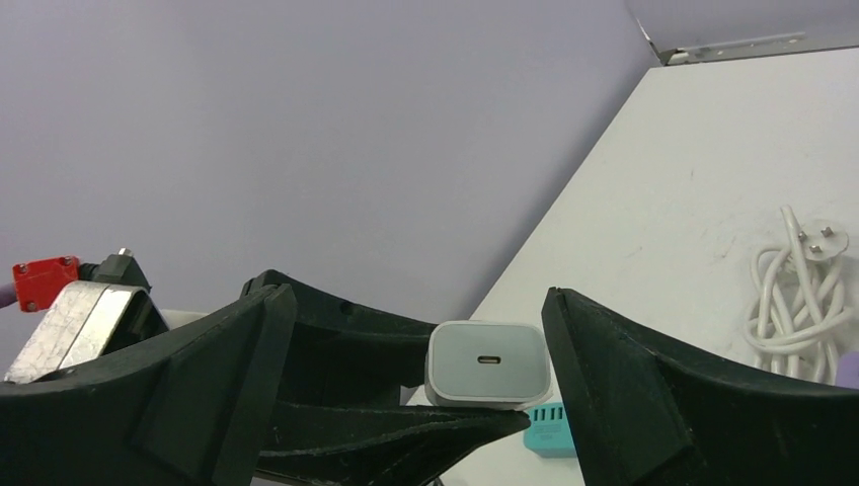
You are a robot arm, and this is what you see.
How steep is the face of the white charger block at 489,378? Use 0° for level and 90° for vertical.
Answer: 51°.
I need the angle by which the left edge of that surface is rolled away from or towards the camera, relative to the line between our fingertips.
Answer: Towards by 1°.
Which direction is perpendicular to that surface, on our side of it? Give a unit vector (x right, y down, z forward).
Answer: [0.02, -0.38, -0.93]
